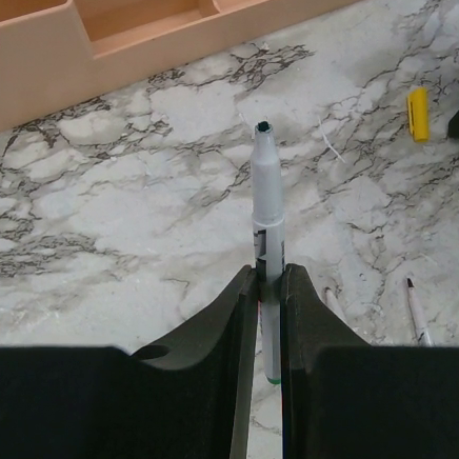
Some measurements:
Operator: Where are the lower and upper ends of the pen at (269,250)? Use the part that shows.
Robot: (273,383) and (265,121)
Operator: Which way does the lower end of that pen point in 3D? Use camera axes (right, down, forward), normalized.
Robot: (0.08, 0.83, 0.55)
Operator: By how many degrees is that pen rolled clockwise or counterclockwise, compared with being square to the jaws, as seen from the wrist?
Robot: 0 deg
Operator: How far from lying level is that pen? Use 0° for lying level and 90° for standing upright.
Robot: 41 deg
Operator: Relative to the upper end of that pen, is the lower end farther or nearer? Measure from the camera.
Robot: farther
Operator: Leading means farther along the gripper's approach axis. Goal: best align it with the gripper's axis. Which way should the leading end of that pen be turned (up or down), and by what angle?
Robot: turn it down by 73 deg
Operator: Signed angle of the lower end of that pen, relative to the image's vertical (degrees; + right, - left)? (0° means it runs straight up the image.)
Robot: 2
